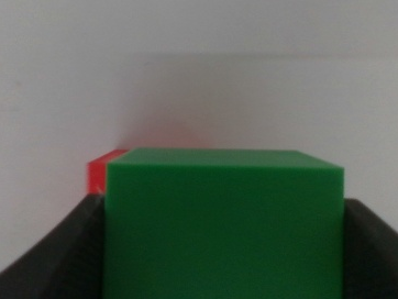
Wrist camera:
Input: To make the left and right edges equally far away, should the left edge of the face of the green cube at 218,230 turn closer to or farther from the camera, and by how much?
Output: turn it farther from the camera by 4 deg
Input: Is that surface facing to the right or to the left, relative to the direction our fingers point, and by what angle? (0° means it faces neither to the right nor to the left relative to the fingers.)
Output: to the right by 1 deg
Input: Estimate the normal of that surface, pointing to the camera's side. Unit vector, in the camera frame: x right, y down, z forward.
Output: (0.02, -0.01, -1.00)
